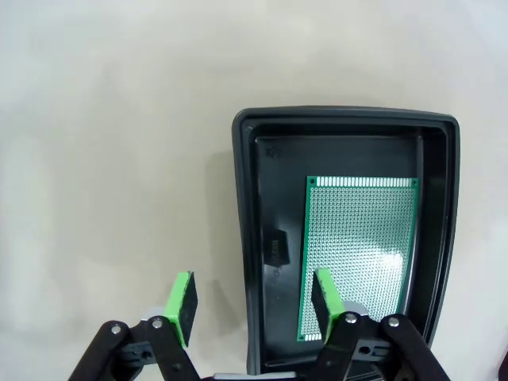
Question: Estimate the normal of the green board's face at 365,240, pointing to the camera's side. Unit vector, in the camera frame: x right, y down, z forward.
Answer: [0.04, 0.16, -0.99]

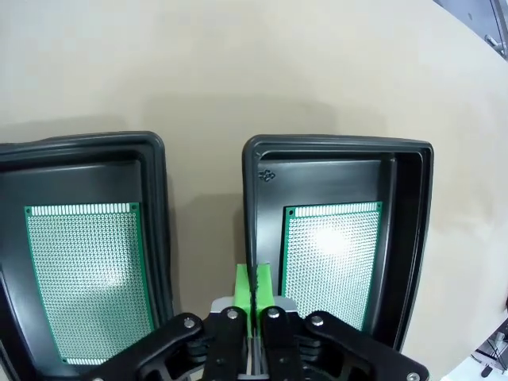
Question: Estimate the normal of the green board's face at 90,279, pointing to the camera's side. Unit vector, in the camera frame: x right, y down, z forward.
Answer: [0.33, 0.08, -0.94]

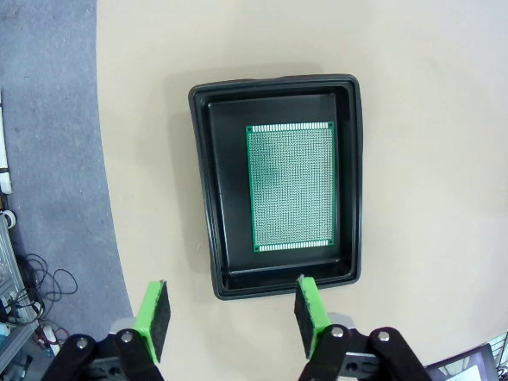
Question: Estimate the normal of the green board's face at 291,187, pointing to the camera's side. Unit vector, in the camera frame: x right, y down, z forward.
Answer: [0.06, 0.24, -0.97]

